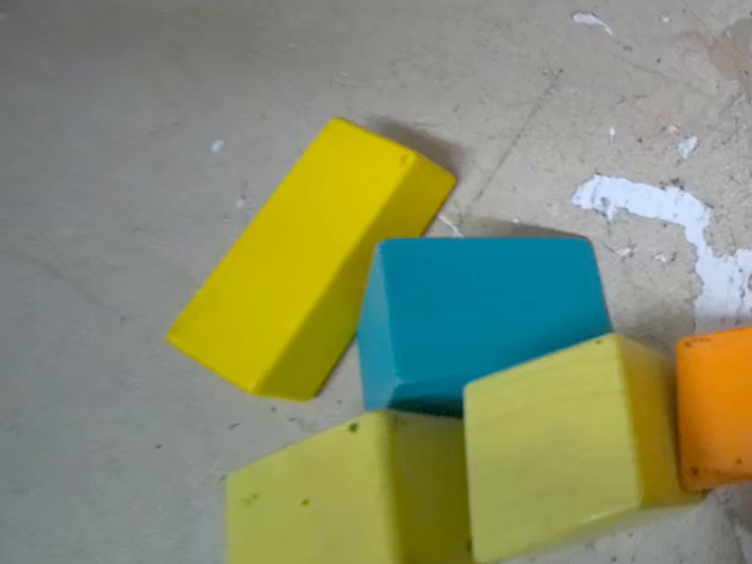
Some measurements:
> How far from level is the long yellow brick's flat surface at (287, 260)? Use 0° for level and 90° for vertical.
1°
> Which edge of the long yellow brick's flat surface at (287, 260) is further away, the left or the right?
the left edge
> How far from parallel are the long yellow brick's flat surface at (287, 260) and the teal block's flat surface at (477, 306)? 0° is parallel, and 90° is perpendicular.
44°
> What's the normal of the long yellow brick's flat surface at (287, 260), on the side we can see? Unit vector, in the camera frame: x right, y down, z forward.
(-0.66, -0.29, -0.69)
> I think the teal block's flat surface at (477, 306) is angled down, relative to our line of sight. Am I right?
nope
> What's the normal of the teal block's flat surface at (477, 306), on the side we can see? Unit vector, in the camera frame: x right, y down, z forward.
(0.05, -0.42, -0.91)
